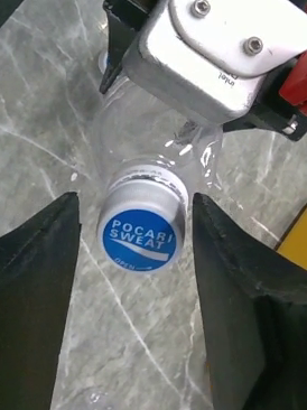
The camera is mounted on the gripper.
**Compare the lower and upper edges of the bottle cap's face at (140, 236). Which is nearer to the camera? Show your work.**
Normal (right, down, forward): (0.00, 0.37, -0.93)
Result: upper

